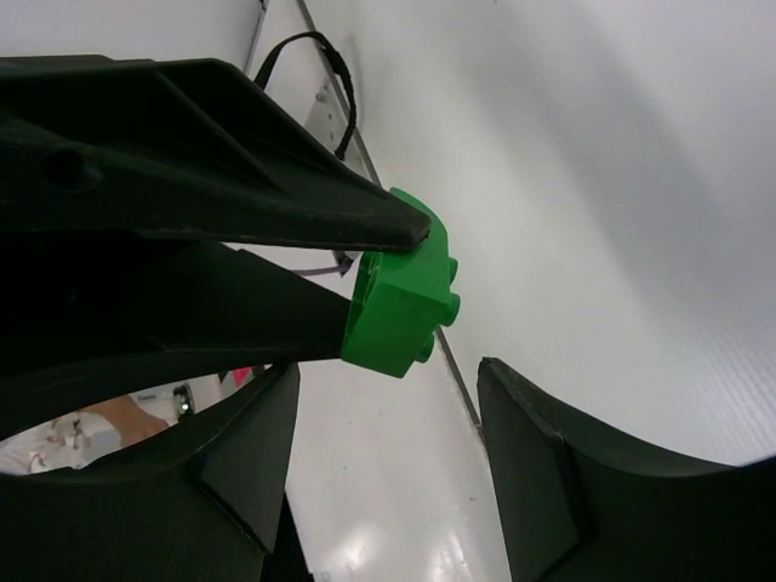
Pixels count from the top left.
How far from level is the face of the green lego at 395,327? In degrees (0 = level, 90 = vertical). 54°
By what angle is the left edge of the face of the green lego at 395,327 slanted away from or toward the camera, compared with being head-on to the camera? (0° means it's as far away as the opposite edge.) Away by 6°
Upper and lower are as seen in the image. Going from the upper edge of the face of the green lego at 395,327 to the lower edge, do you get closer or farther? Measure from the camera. Farther
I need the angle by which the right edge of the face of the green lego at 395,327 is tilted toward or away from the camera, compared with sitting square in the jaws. Toward by 5°
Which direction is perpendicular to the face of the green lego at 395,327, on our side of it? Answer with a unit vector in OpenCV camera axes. (-0.09, 0.61, -0.78)
